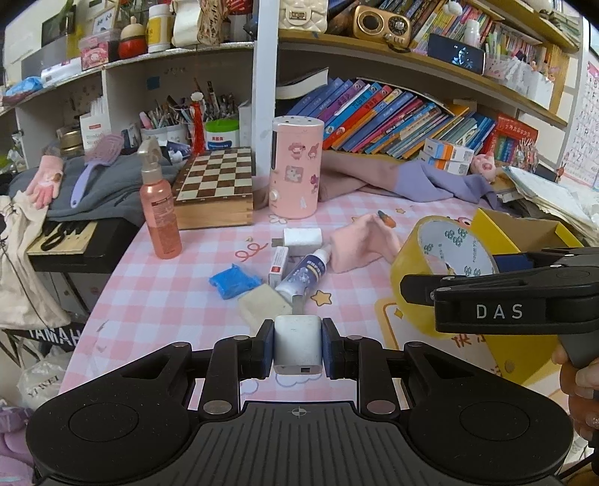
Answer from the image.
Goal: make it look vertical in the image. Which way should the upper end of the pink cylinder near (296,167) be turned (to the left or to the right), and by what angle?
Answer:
turn it 4° to the left
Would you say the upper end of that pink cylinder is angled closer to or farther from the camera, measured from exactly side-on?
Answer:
closer to the camera
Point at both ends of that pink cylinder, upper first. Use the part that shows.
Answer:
(299,116) and (293,218)
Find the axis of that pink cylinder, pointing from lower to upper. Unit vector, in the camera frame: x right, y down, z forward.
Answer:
x=0.06, y=-0.81, z=-0.58
